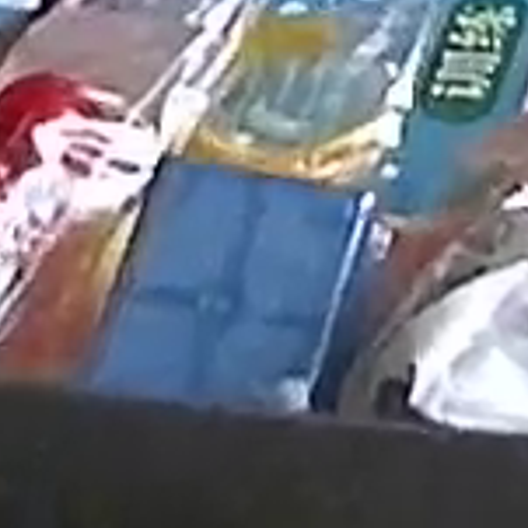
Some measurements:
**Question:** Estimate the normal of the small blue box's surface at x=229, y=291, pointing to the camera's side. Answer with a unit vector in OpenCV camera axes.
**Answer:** x=-0.06, y=-0.55, z=-0.83

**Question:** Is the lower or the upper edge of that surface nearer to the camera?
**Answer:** The lower edge

